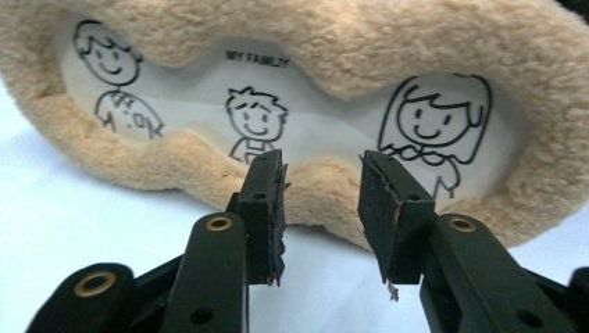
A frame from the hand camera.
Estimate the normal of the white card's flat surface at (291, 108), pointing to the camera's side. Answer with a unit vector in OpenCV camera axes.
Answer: x=-0.26, y=0.51, z=-0.82
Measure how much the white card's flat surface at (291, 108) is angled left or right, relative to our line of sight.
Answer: left by 17 deg
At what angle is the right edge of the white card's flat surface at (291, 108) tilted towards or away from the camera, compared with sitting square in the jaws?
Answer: towards by 15 deg
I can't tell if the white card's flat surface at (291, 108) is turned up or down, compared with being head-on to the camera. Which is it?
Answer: down
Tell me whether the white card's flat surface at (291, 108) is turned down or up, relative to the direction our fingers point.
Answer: down
